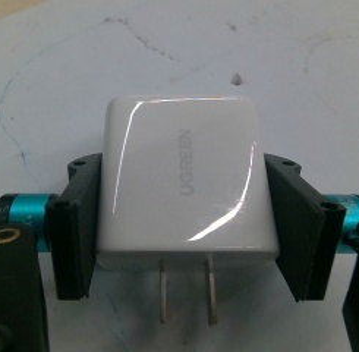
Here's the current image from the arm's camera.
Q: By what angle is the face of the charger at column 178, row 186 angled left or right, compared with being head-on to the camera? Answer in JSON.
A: {"direction": "right", "degrees": 4}
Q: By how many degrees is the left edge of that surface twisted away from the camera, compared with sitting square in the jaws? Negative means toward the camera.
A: 1
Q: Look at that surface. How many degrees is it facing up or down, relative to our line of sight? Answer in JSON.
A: {"direction": "up", "degrees": 21}
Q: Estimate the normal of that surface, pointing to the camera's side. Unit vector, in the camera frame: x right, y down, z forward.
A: x=0.07, y=-0.39, z=-0.92
